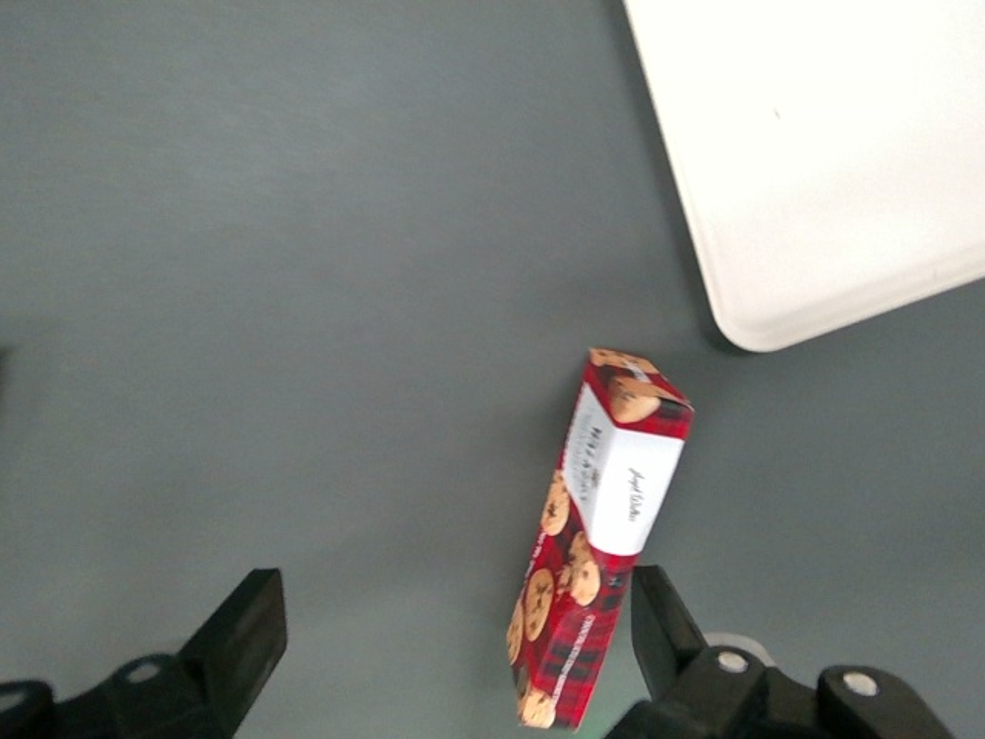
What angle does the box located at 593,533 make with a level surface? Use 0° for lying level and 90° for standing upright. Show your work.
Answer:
Ends: upper 653,361; lower 526,725
Axis, lower to upper (right, down, forward): [0.24, -0.93, -0.28]
Up: [0.01, 0.32, -0.95]
Result: 2°
